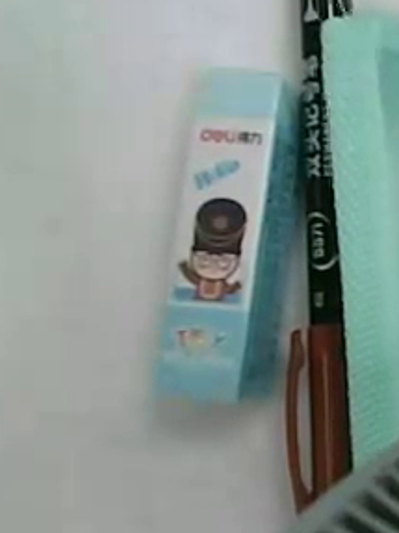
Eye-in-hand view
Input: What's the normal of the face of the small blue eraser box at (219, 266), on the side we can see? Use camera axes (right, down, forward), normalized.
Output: [-0.49, -0.11, -0.87]
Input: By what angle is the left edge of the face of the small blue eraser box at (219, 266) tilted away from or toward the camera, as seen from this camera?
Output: 28 degrees away
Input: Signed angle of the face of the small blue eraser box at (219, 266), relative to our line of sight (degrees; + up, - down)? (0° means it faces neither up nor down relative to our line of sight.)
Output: 7
